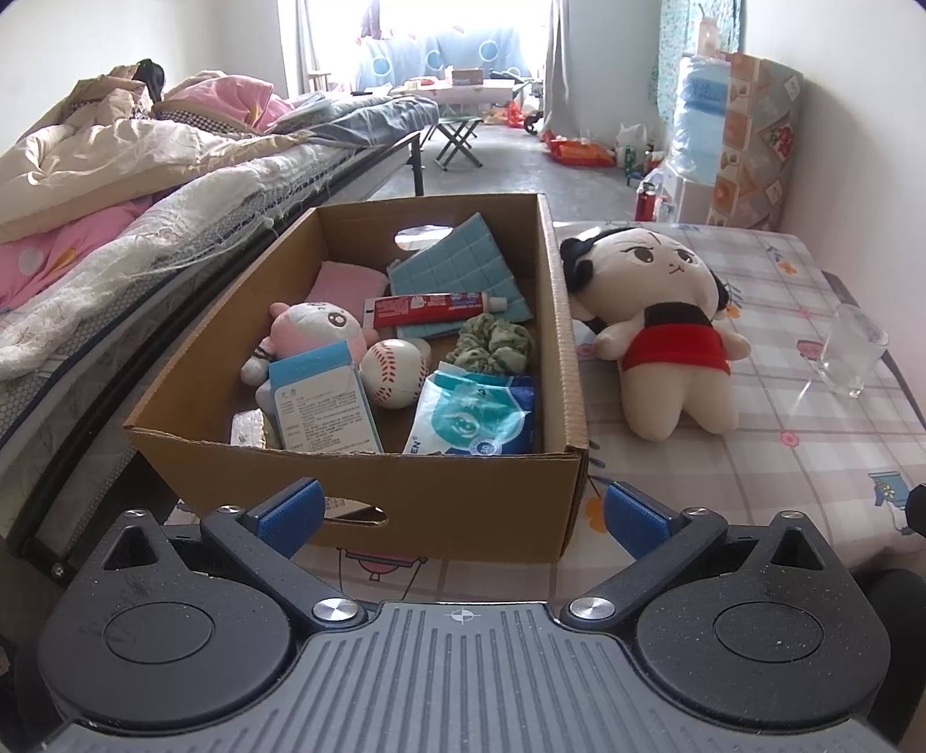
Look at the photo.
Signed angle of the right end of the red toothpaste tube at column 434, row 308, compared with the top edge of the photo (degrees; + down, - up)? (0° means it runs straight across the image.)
-6
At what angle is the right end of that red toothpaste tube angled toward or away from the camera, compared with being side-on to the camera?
Toward by 5 degrees
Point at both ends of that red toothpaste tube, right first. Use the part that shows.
column 507, row 301 and column 362, row 316
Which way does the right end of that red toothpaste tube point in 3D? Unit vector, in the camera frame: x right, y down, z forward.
[0.99, -0.09, -0.04]
